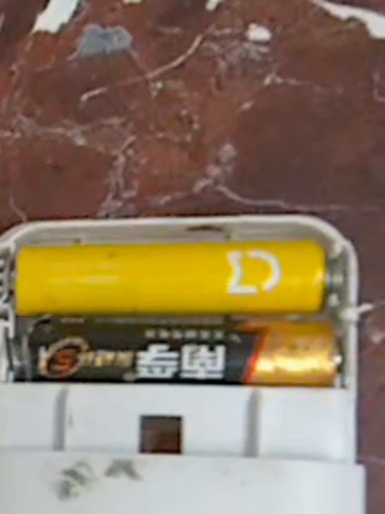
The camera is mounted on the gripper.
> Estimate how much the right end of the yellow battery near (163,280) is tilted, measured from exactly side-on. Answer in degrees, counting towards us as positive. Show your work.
Ends: right (327,275); left (13,285)
Axis, left to right (right, down, forward): (1.00, -0.01, 0.09)
Result: -4
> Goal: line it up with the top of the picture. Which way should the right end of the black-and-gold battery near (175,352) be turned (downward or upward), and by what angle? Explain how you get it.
Ends: right (340,352); left (24,352)
Result: 0 degrees
